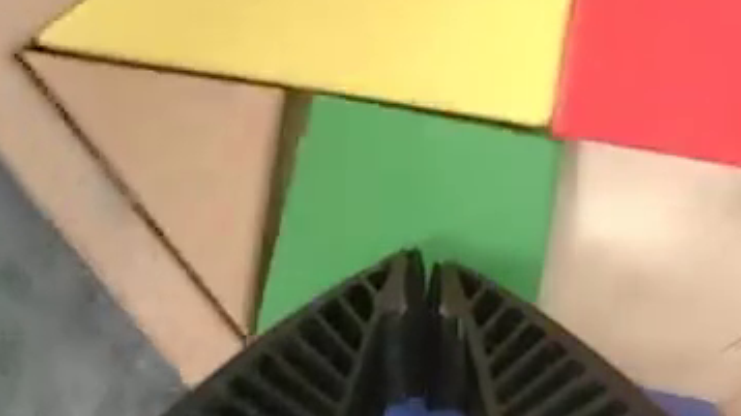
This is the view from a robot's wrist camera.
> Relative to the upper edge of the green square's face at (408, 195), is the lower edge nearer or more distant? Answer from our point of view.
more distant
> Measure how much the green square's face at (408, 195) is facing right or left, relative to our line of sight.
left by 1°
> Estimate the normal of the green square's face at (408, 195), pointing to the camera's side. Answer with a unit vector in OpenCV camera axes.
[-0.05, 0.23, -0.97]
